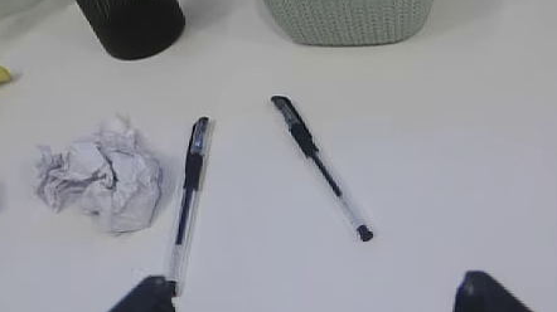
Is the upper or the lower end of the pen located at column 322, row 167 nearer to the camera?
lower
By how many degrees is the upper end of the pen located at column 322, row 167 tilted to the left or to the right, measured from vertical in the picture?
left by 32°
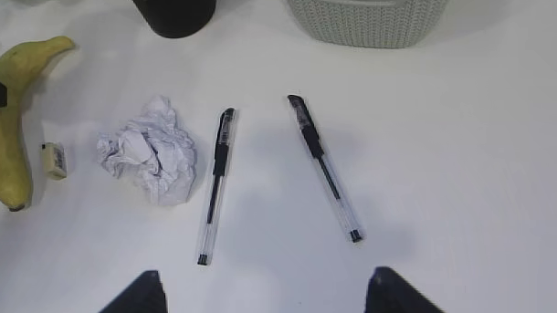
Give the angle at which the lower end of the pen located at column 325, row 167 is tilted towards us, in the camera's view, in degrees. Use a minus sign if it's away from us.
17
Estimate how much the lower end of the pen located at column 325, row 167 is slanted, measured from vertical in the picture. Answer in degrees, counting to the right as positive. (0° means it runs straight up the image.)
24
